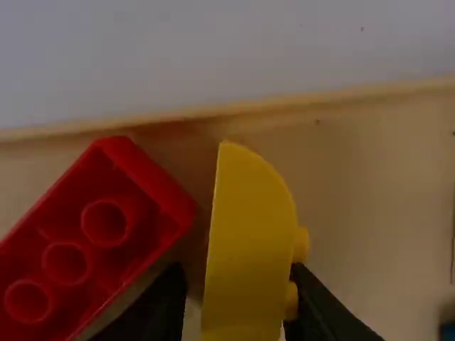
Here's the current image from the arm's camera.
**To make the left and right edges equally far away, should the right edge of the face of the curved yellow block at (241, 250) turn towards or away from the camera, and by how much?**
Turn it 5° towards the camera.

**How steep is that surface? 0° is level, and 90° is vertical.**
7°.

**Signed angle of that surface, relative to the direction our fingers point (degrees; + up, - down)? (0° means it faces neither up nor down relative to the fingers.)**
26

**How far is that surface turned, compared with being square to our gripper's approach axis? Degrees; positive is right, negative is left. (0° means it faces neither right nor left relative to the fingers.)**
4

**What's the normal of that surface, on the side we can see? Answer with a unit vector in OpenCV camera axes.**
x=0.04, y=-0.02, z=-1.00

